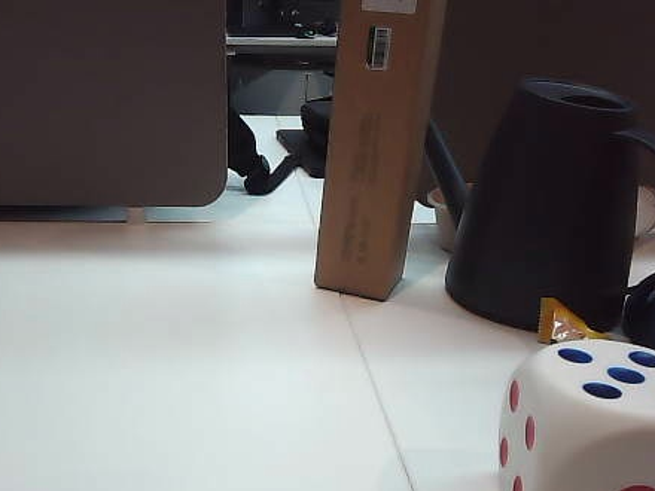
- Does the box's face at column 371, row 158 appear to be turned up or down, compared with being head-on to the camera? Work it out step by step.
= Normal (right, down, forward): (-0.32, 0.26, -0.91)
Result: down
